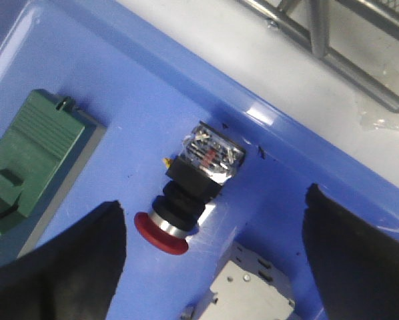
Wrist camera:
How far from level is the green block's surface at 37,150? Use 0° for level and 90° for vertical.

2°

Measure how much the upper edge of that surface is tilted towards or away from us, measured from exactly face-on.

0°

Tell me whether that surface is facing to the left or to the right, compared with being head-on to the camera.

left

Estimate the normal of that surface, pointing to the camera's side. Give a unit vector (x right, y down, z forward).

(-0.18, 0.03, -0.98)

